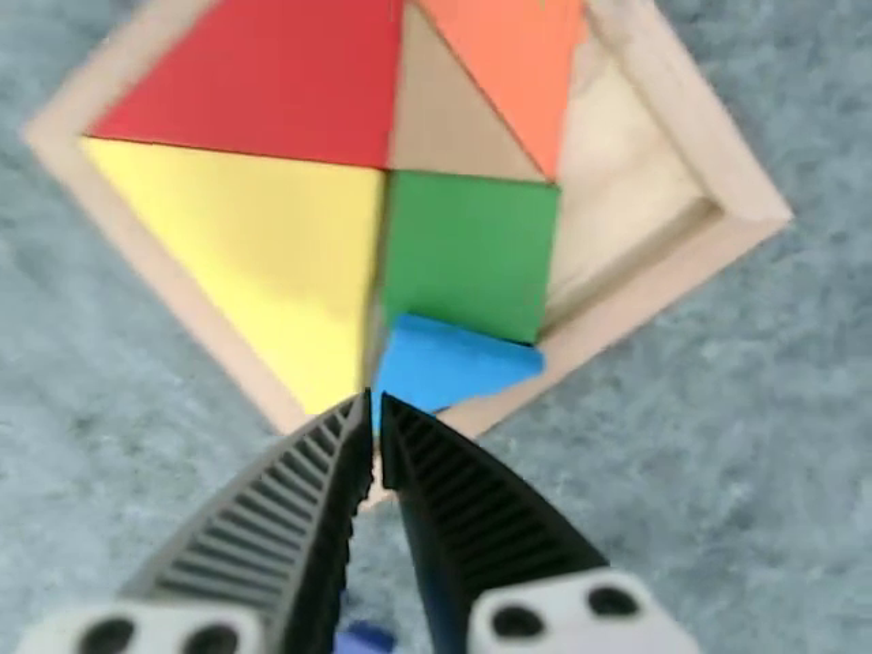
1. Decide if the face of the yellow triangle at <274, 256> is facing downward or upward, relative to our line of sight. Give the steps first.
Normal (right, down, forward): (-0.09, 0.25, -0.96)
Result: Downward.
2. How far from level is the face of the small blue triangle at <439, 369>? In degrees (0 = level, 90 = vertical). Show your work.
Normal (right, down, forward): (-0.12, 0.40, -0.91)
Up: (-0.09, 0.25, -0.96)
Result: 10°.
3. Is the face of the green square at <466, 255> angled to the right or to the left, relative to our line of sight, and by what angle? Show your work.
Normal (right, down, forward): (-0.12, 0.25, -0.96)
Result: 4° to the left.
